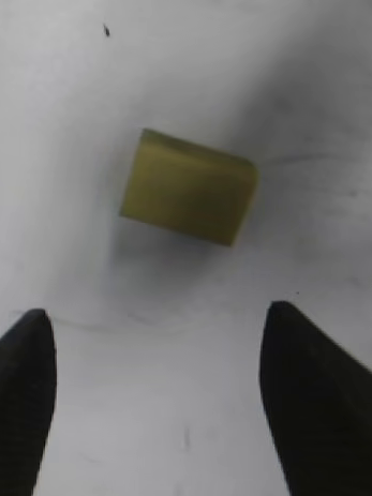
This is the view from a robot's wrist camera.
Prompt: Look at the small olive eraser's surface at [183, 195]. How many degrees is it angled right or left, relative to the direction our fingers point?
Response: 4 degrees left

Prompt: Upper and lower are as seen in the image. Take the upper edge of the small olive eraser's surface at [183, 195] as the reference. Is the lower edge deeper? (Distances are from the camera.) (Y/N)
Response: Y

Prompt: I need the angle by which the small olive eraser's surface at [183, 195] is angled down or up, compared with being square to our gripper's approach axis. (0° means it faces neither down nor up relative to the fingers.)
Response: 0 degrees

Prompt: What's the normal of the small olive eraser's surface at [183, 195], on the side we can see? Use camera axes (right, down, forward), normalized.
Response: x=-0.01, y=0.43, z=-0.90

